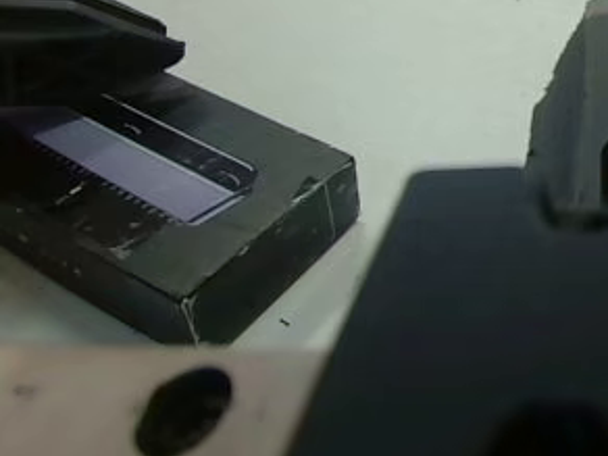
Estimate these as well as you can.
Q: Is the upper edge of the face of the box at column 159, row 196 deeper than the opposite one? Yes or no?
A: Yes.
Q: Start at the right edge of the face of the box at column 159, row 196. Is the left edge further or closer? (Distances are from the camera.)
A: Further.
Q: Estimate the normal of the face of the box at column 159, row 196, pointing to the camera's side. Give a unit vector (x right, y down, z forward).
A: x=-0.14, y=-0.60, z=-0.79
